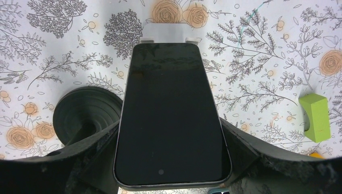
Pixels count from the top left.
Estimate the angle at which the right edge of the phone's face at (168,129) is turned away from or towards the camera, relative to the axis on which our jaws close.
away by 2 degrees
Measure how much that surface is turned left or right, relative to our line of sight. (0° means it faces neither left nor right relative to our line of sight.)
0 degrees
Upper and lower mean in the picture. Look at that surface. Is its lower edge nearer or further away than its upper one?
nearer
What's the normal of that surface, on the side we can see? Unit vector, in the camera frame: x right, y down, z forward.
(0.01, -0.66, -0.75)
